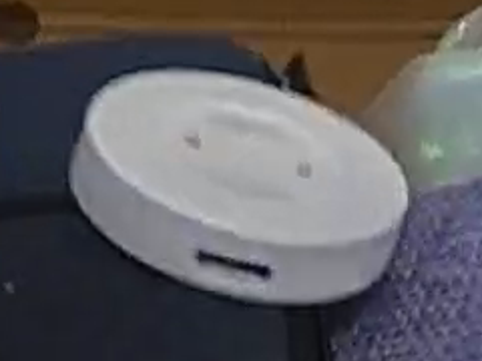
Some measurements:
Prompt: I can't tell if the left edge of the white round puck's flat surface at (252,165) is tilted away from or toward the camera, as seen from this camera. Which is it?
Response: Toward

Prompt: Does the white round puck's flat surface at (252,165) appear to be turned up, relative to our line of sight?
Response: Yes

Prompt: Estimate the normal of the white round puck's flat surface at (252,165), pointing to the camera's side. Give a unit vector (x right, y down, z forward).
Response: (0.21, -0.80, -0.57)

